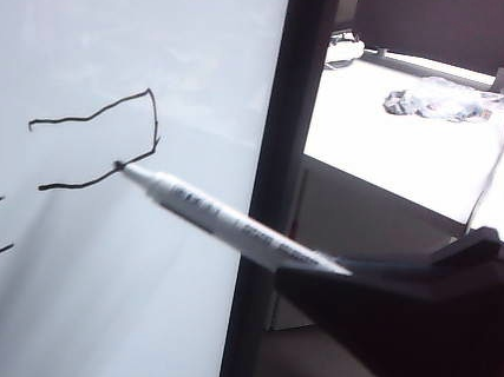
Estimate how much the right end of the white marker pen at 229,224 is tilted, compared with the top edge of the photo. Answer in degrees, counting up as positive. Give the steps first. Ends: right 344,283; left 122,169
Result: -27
